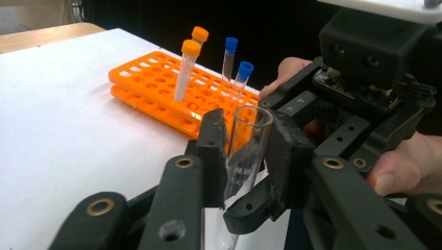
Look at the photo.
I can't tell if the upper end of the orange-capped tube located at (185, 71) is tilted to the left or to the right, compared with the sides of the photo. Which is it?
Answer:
right
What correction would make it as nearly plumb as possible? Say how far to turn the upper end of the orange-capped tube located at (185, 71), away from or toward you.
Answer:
turn it 3 degrees away from me
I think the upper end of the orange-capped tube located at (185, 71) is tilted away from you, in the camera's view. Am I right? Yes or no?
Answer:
no
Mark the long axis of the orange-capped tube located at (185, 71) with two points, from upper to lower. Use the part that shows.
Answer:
(193, 40) and (177, 101)
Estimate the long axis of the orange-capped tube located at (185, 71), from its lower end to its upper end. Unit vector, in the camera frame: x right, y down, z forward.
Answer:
[0.32, -0.70, -0.64]
